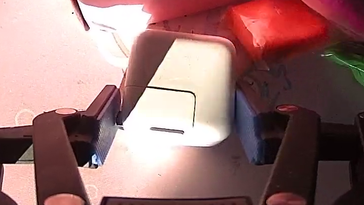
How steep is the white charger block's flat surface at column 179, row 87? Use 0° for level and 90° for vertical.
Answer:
7 degrees
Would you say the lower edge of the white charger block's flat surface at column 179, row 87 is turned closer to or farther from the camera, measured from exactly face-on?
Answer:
Closer
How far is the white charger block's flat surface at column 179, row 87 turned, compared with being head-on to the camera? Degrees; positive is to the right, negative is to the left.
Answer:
1
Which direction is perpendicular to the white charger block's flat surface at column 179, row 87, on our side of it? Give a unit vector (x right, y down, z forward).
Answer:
x=0.02, y=-0.23, z=-0.97
